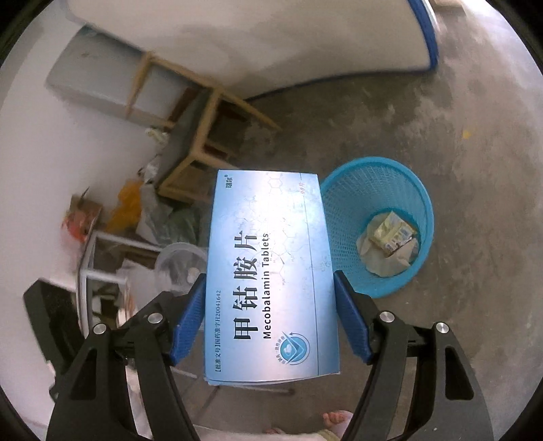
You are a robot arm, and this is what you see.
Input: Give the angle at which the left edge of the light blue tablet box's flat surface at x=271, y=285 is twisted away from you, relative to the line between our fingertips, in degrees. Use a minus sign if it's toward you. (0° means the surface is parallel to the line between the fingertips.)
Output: -5
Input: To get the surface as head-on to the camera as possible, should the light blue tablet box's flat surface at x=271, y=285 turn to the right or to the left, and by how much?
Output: turn it left by 6 degrees
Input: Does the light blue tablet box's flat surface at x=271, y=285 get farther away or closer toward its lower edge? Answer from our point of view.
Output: closer
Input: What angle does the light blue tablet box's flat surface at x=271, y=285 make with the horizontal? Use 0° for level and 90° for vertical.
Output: 52 degrees
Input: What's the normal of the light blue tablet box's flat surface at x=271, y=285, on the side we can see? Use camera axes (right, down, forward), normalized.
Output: [0.10, -0.50, -0.86]
